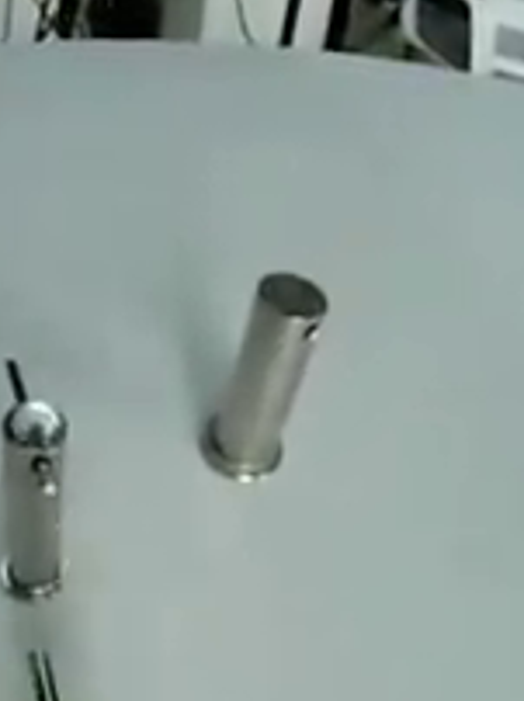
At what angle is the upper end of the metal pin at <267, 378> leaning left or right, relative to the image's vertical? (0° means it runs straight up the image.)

Right by 19°

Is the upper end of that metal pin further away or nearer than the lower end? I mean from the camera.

Nearer

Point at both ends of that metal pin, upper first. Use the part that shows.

<300, 277> and <232, 478>

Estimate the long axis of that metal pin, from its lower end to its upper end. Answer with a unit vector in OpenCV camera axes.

x=0.24, y=-0.74, z=-0.62

